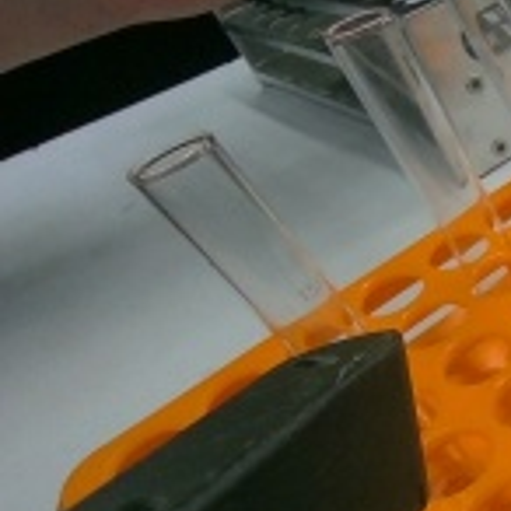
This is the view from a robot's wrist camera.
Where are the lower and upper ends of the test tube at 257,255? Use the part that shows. 339,347 and 163,152
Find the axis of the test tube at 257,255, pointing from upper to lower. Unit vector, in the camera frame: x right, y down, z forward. x=0.55, y=0.73, z=0.41
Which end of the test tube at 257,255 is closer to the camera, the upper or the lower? Upper
